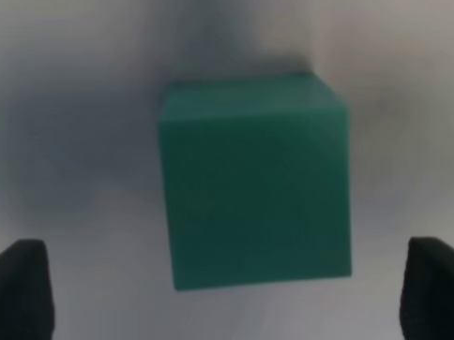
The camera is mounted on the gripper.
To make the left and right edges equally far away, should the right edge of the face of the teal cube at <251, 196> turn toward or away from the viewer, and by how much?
Turn it toward the viewer by 5 degrees
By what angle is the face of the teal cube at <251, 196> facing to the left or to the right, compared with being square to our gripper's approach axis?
To the right by 1 degree
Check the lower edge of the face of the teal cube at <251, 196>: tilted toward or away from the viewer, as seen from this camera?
Away from the viewer
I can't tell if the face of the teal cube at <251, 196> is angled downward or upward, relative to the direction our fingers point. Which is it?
Upward
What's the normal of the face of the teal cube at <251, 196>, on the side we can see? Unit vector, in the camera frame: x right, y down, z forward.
x=0.03, y=0.33, z=-0.94
